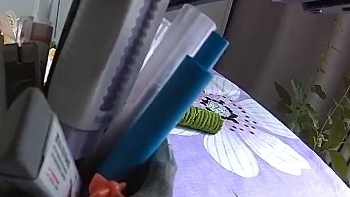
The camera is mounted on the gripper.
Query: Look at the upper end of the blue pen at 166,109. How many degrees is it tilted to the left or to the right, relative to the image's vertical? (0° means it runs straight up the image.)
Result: right by 38°
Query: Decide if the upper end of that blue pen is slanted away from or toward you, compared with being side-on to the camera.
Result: toward
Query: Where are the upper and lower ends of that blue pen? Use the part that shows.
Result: 221,36 and 108,180
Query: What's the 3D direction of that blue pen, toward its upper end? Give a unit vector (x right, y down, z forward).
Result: [0.62, -0.78, -0.10]
